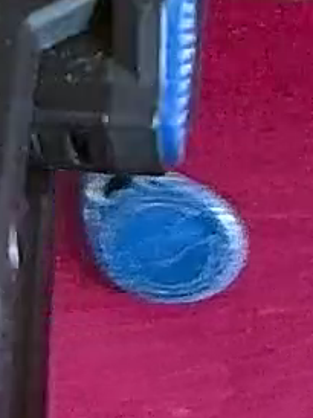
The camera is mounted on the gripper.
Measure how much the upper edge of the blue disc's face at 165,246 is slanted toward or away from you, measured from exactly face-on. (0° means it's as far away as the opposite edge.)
25° toward
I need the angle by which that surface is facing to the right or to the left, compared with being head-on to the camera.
6° left
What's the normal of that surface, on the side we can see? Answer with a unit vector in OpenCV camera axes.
[-0.11, 0.38, -0.92]
